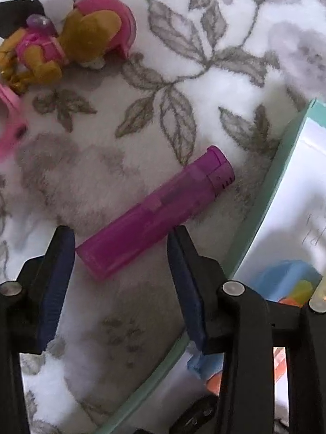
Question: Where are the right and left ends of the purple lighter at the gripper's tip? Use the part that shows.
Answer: 228,160 and 86,266

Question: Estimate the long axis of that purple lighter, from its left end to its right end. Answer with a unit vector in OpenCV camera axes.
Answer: [0.79, -0.60, 0.13]

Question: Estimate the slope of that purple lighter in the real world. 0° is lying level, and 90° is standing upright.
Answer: 1 deg

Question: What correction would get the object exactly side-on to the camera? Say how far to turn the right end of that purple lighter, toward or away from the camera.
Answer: turn it toward the camera by 8 deg

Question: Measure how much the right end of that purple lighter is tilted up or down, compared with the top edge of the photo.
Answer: up by 37 deg

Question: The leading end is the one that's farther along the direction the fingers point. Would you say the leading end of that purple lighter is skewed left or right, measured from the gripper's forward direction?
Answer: right

